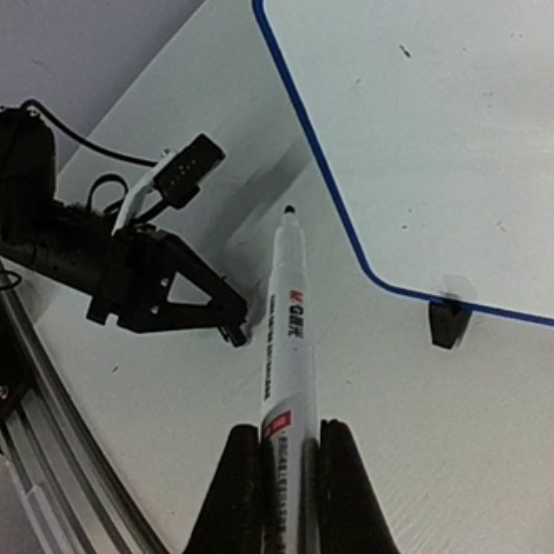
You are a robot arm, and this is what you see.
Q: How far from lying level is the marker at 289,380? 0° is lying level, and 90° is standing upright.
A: 23°
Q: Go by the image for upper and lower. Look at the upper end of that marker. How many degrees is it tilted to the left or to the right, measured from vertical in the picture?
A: 1° to the left
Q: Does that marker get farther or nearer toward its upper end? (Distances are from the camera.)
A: farther
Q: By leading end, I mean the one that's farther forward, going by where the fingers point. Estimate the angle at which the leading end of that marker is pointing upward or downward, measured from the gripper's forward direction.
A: 4° downward
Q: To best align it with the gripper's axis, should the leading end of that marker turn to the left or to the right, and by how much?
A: 0°
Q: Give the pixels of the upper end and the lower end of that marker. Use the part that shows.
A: 287,207 and 290,553
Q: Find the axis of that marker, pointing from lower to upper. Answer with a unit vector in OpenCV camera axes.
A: (0.01, -0.57, 0.82)
